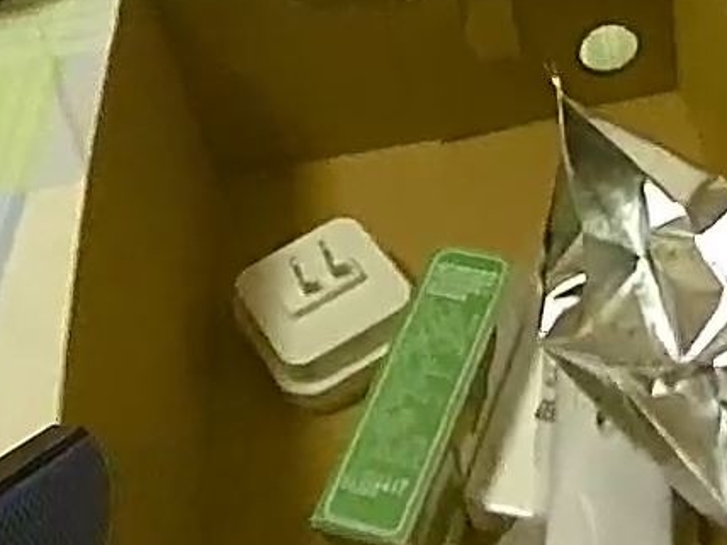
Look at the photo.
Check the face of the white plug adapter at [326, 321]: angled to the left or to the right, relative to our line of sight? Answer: To the left.
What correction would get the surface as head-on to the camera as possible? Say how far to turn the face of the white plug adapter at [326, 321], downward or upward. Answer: Turn it 35 deg downward.
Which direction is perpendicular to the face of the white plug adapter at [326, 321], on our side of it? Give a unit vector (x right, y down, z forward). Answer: x=-0.19, y=-0.59, z=-0.79
